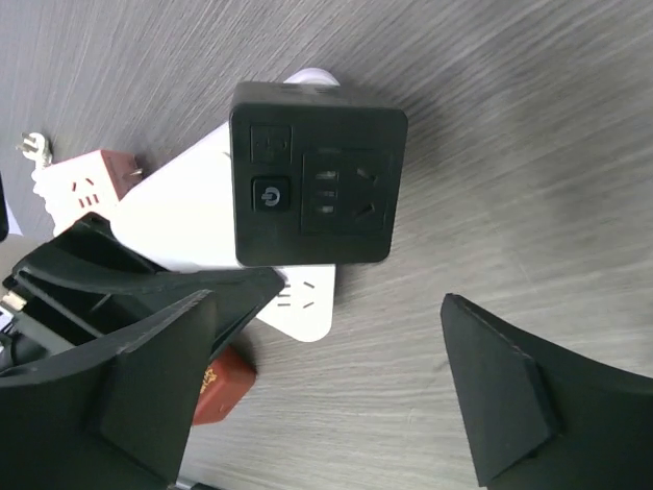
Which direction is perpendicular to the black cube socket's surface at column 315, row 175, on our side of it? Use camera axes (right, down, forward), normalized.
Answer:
[0.12, 0.40, -0.91]
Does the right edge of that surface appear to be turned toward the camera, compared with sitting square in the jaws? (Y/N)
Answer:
N
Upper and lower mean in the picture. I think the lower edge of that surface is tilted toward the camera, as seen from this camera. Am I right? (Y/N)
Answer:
N
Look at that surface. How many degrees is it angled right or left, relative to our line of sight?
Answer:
Right by 6 deg.
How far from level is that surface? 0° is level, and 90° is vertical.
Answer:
47 deg.
